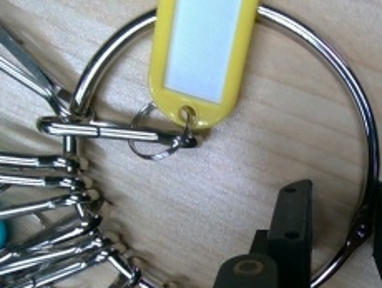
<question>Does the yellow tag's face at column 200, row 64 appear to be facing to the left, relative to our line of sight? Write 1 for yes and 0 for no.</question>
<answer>1</answer>
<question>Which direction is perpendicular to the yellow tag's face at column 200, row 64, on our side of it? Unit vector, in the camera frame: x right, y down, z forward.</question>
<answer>(-0.29, 0.22, -0.93)</answer>
